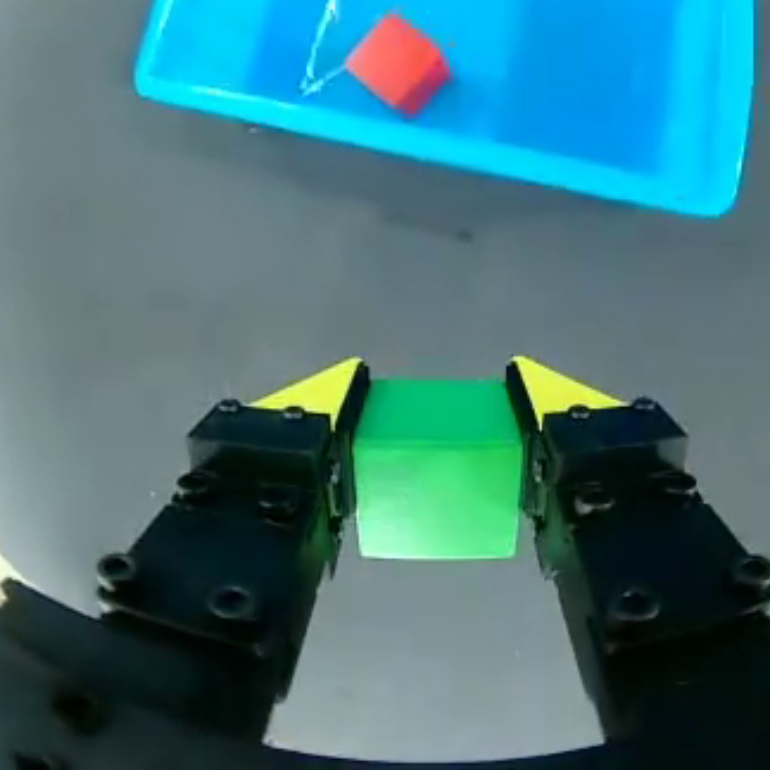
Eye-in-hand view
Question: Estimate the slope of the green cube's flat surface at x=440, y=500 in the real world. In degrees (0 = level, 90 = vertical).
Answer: 10°

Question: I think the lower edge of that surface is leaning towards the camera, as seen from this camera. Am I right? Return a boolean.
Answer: false

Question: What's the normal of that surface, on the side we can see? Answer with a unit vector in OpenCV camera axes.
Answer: (-0.13, 0.40, -0.91)

